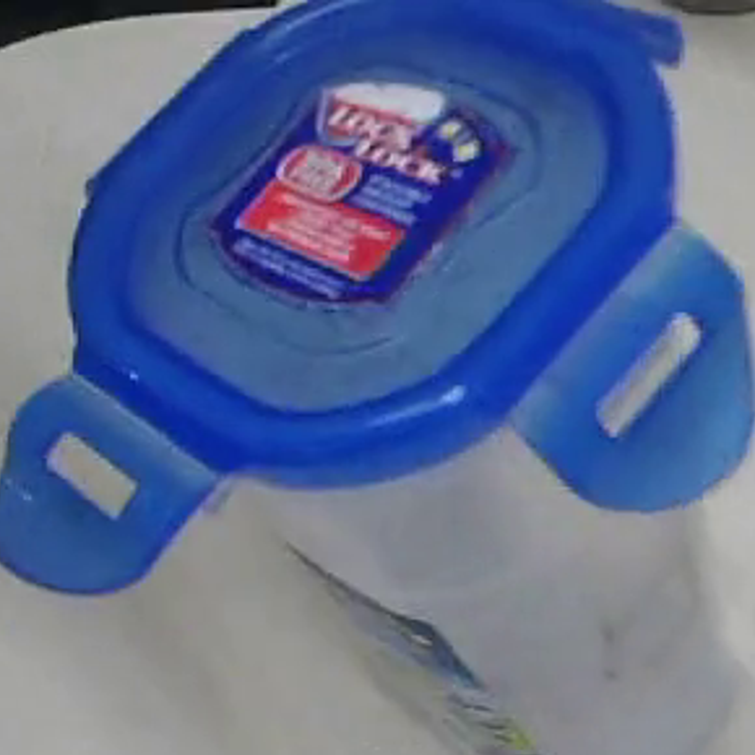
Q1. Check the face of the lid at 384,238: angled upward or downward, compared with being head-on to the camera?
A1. Up

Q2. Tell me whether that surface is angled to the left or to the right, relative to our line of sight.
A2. Left

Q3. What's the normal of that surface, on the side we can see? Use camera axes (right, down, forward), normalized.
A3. [-0.18, -0.57, -0.80]

